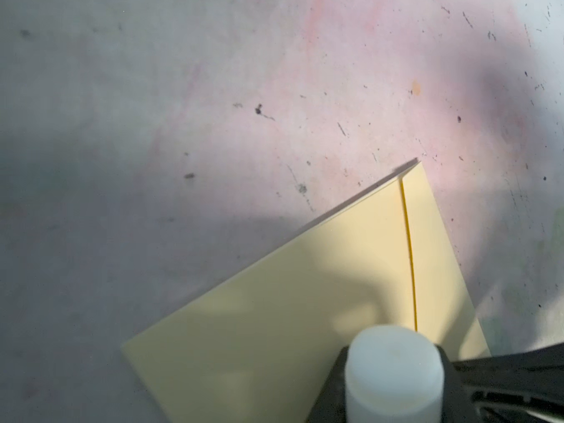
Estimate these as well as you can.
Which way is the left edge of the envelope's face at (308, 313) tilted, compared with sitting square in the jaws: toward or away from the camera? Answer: Toward the camera.
